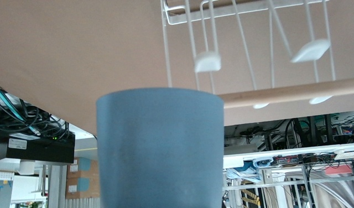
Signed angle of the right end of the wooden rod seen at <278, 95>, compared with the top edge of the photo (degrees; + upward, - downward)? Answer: 7
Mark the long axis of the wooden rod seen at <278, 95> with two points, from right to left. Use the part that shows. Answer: <353, 86> and <219, 102>
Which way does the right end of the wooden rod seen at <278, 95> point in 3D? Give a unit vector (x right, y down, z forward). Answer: x=0.99, y=-0.12, z=-0.10
